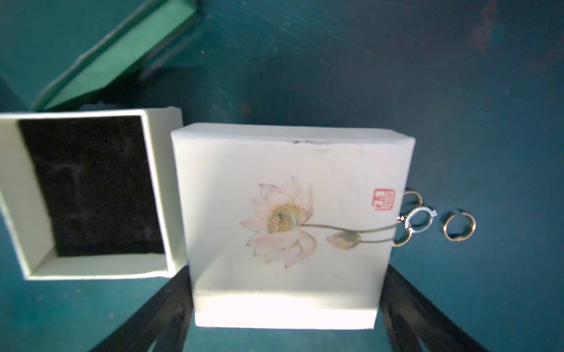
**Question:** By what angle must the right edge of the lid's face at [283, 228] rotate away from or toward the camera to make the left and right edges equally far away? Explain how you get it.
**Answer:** Normal (right, down, forward): (0.02, 0.29, -0.96)
Result: Turn it toward the camera by 2 degrees

